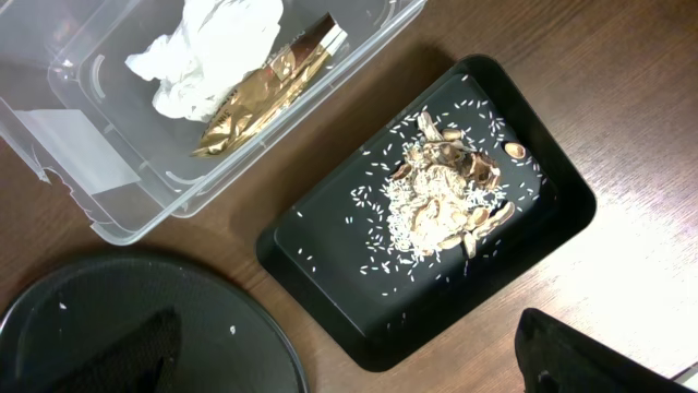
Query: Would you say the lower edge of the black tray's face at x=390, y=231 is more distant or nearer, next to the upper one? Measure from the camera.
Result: more distant
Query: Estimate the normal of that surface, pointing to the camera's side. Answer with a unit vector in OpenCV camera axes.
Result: x=-0.05, y=0.21, z=-0.98
